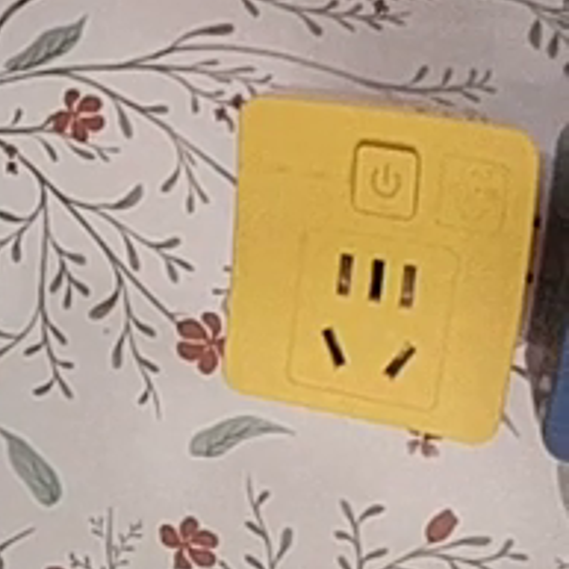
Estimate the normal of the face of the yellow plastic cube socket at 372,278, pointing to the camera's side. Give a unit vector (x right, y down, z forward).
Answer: [-0.15, 0.20, -0.97]
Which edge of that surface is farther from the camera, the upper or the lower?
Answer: lower
